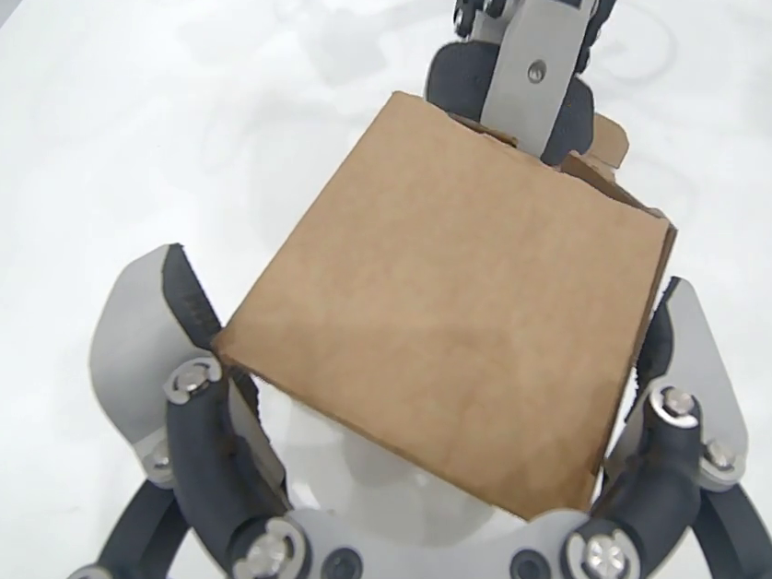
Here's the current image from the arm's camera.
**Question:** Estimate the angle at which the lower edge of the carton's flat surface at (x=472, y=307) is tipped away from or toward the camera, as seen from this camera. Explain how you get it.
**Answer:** Normal (right, down, forward): (0.04, -0.34, -0.94)
Result: toward by 18 degrees

